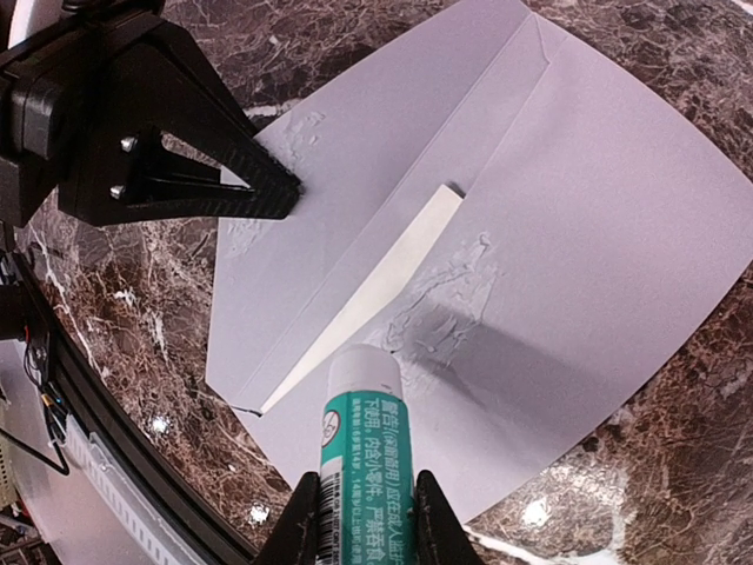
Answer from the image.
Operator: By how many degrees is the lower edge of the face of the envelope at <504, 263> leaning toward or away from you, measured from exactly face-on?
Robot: 0°
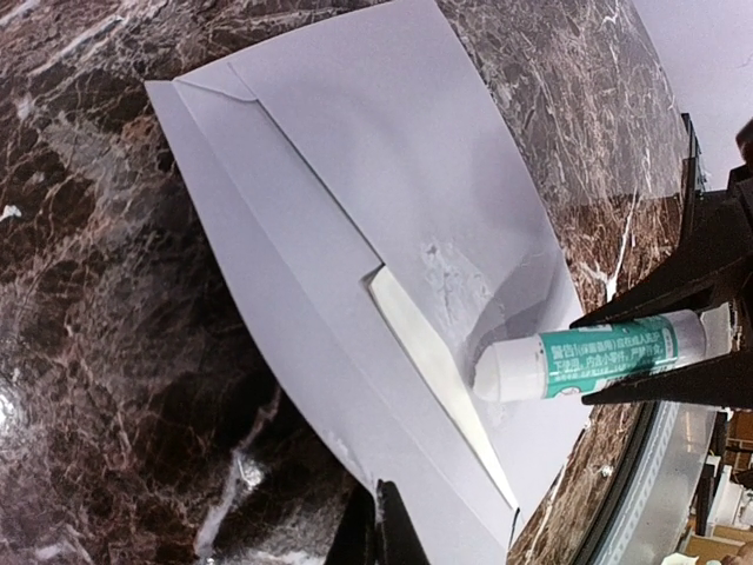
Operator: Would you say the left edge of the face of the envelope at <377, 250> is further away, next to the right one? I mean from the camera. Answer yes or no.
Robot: No
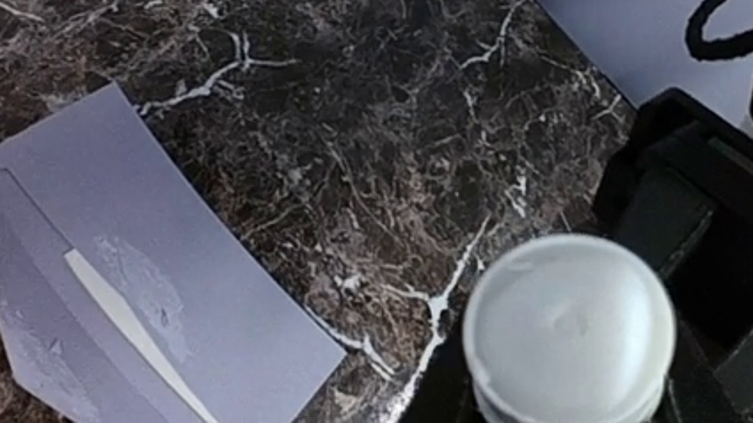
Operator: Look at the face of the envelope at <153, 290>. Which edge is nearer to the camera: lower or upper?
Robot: The lower edge
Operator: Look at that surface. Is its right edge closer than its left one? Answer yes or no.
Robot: No
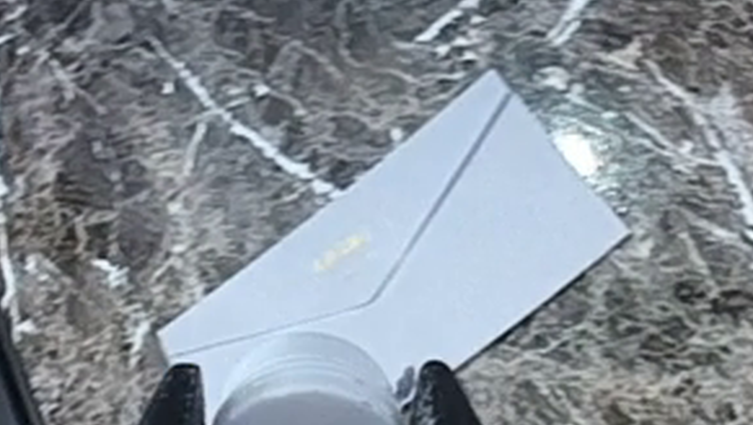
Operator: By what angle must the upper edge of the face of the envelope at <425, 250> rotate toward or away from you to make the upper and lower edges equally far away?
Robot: Turn it 18° toward me
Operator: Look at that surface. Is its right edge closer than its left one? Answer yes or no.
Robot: Yes
